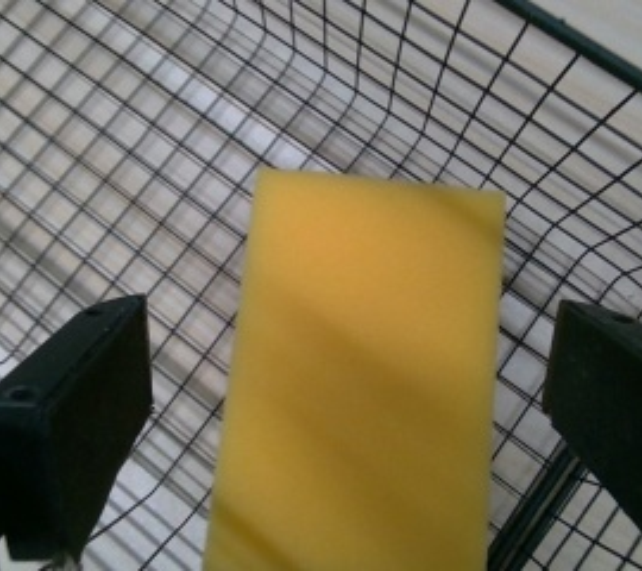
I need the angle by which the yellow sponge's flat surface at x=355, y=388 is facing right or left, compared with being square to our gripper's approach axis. Left by 5°
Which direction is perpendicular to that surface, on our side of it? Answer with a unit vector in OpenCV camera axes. (-0.02, -0.19, -0.98)
